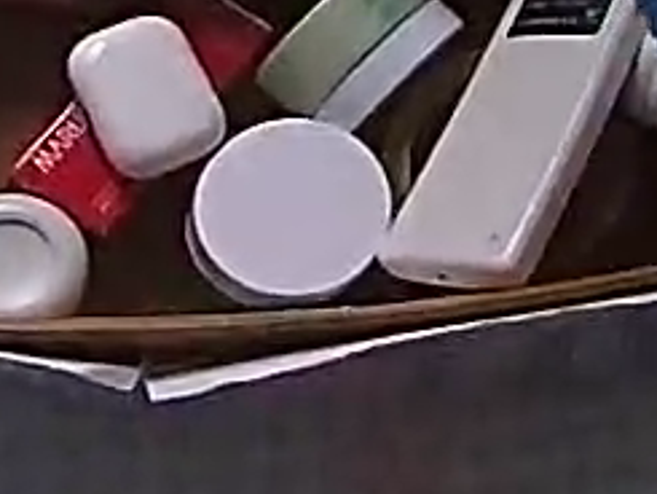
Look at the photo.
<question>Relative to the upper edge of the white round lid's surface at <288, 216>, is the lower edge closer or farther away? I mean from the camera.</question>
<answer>closer</answer>
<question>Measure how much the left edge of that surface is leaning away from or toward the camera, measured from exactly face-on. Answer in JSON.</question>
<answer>{"direction": "toward", "degrees": 10}</answer>
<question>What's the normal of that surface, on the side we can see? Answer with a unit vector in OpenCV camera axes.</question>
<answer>x=0.18, y=-0.30, z=-0.94</answer>
